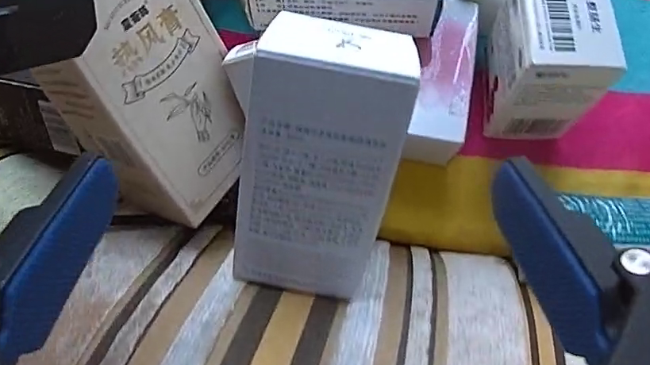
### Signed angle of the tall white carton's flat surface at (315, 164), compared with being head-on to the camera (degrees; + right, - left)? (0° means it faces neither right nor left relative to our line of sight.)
-10

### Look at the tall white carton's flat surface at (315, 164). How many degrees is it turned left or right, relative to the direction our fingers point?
10° left

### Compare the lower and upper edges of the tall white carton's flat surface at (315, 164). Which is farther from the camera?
lower

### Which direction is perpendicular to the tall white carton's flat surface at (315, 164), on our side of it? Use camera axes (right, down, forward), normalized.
(-0.13, 0.55, -0.83)

